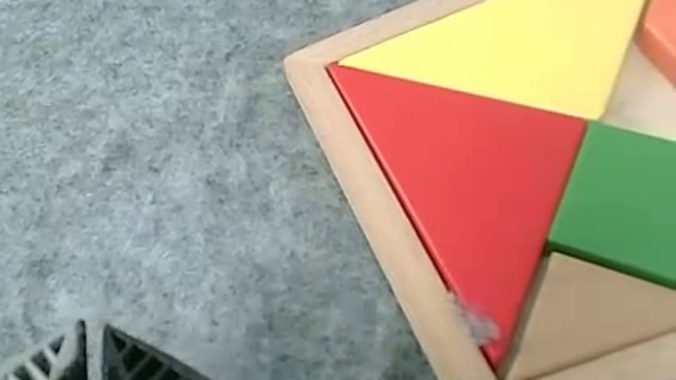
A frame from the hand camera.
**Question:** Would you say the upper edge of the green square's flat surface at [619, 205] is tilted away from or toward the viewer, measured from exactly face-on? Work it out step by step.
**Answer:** Normal (right, down, forward): (-0.08, -0.50, -0.86)
Result: away

